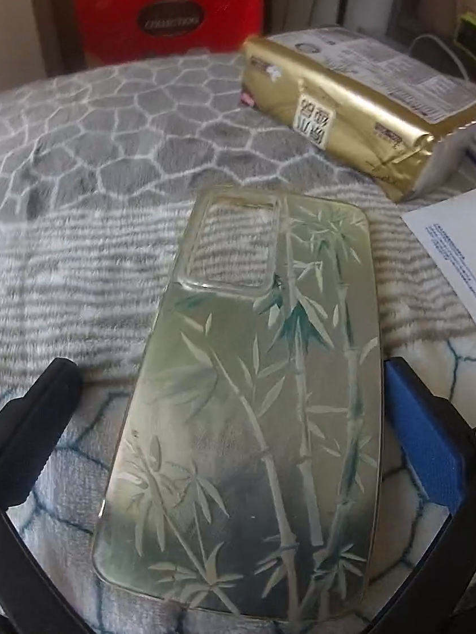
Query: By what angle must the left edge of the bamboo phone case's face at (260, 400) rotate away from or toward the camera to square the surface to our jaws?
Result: Turn it toward the camera by 1 deg.
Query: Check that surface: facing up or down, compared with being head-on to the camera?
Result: Up.
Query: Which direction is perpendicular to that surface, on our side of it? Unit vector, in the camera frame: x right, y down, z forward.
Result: (0.01, -0.57, -0.82)
